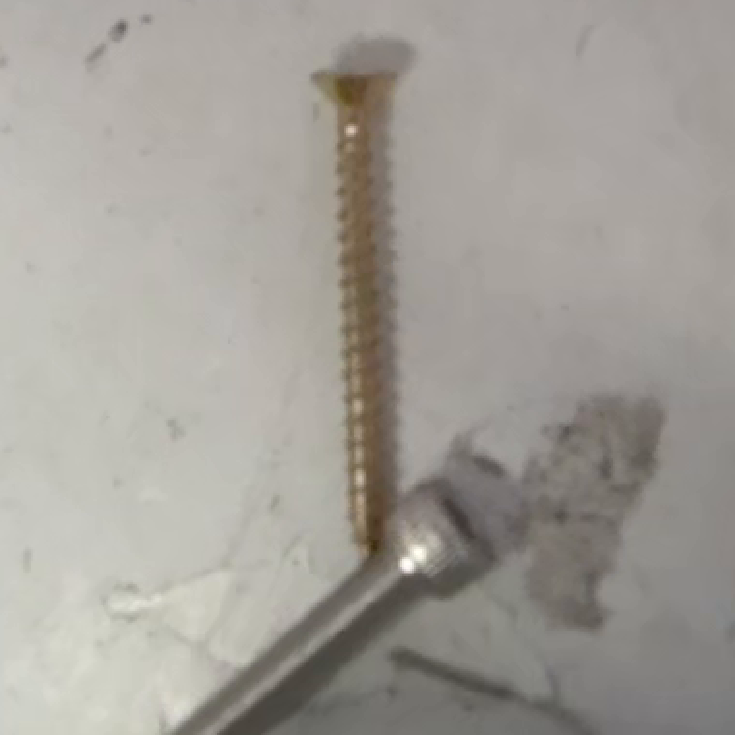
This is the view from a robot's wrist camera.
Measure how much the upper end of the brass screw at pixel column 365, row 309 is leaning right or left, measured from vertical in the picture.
left by 2 degrees
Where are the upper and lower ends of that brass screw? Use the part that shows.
column 356, row 69 and column 374, row 556
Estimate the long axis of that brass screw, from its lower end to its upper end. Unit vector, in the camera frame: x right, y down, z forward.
(-0.04, -1.00, -0.02)
